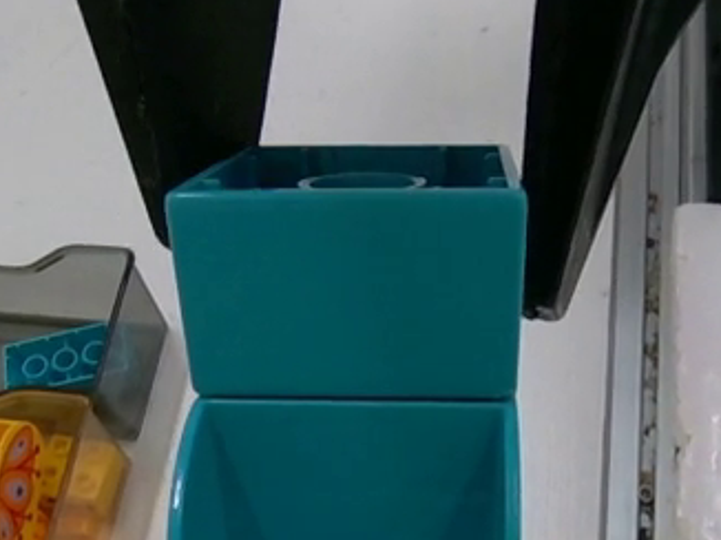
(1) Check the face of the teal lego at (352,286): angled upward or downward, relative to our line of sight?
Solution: Down.
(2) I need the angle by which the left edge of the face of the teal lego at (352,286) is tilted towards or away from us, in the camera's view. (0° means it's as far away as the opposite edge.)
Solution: 7° away.
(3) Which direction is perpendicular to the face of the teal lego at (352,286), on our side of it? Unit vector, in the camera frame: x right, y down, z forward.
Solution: x=-0.11, y=0.25, z=-0.96
